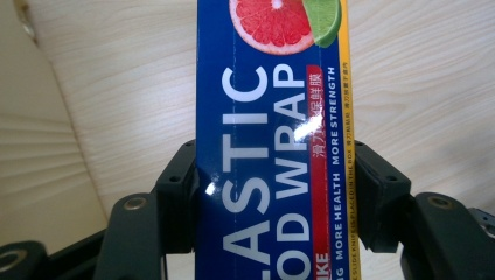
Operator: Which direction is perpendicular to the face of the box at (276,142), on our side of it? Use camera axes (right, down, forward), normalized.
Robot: (0.03, -0.12, -0.99)
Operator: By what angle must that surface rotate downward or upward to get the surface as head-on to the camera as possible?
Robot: Turn it 6 degrees downward
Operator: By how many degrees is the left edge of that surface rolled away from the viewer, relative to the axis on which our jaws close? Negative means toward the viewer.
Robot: -2
